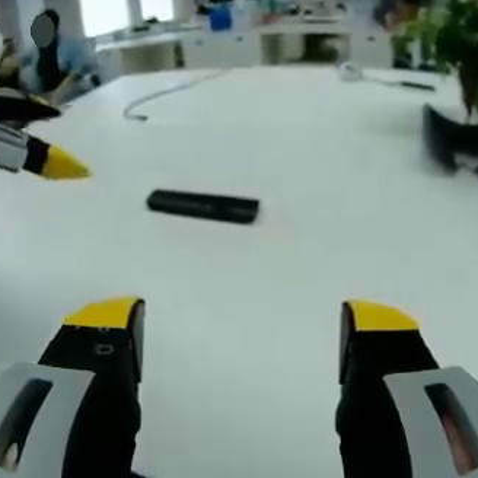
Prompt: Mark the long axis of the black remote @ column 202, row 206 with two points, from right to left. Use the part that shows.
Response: column 258, row 212 and column 146, row 198

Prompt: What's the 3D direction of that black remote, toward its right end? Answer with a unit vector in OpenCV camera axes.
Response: (0.95, 0.13, -0.28)

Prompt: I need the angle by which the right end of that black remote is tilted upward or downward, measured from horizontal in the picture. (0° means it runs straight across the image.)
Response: Downward by 7°.

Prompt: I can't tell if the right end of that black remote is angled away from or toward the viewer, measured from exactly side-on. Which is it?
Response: Toward the viewer.

